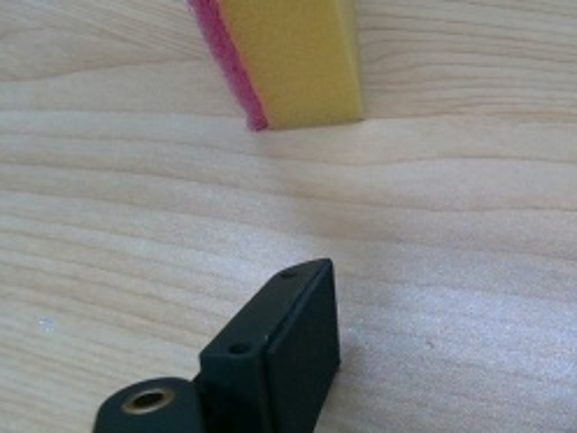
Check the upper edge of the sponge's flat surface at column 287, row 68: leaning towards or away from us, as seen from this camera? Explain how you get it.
Normal (right, down, forward): (0.00, 0.82, -0.57)
Result: Towards.

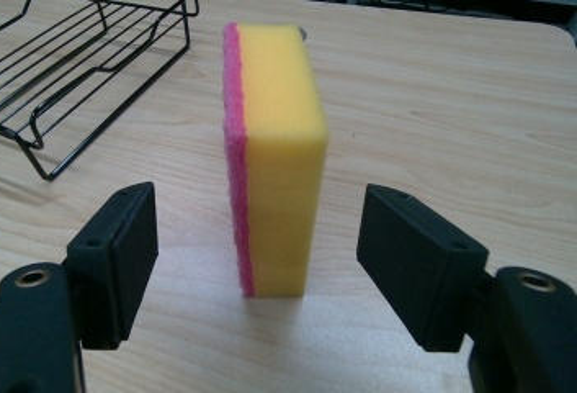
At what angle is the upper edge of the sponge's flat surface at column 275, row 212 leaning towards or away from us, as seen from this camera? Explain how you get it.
Normal (right, down, forward): (0.12, 0.76, -0.63)
Result: 53° towards.

